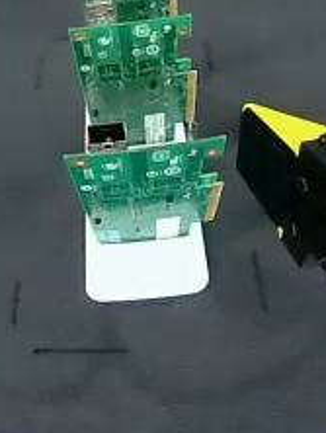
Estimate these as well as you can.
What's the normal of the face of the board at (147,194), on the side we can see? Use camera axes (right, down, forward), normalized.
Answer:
(0.12, 0.92, -0.37)
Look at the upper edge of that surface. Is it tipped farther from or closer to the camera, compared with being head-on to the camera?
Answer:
Closer to the camera
